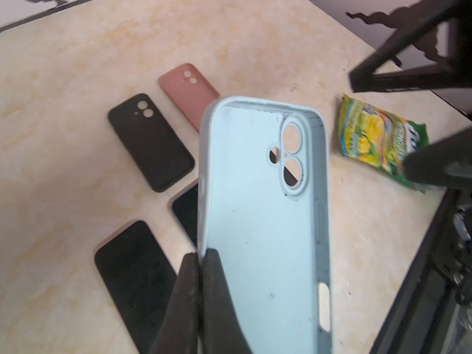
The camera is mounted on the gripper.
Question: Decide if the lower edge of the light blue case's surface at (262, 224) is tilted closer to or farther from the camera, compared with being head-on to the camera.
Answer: Farther from the camera

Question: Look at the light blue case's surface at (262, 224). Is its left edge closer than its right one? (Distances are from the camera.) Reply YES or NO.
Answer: YES

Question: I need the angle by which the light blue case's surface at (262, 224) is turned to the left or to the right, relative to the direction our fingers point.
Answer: 30° to the right

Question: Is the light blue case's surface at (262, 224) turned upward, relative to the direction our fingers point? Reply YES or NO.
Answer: YES

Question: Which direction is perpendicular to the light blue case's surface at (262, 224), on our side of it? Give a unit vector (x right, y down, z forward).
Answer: [0.58, 0.07, -0.81]

